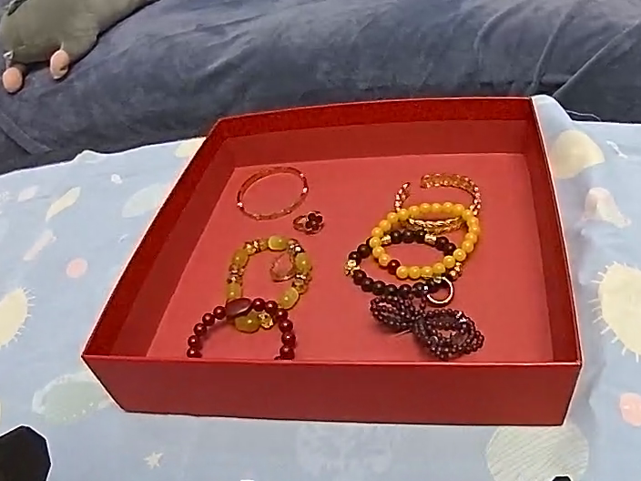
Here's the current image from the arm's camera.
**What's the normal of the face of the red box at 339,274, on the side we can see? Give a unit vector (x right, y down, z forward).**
(-0.20, -0.75, -0.63)

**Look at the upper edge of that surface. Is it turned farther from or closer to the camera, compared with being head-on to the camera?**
farther

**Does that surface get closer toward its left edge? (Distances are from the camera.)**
no

